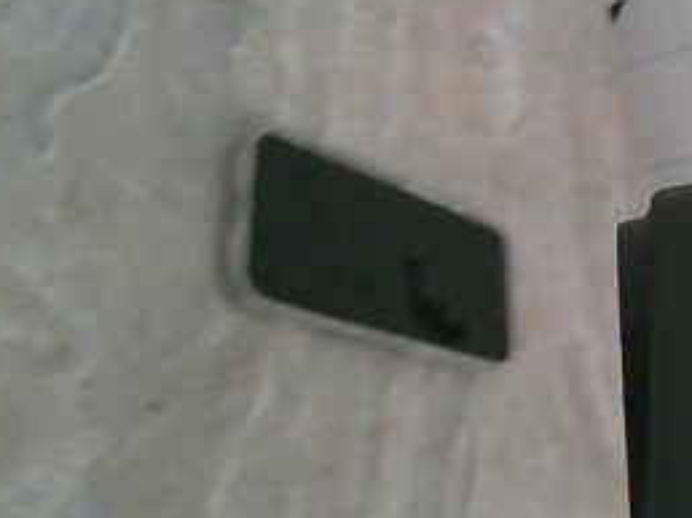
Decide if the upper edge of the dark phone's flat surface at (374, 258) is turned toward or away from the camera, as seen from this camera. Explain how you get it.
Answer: Normal (right, down, forward): (0.67, -0.24, -0.70)
Result: away from the camera
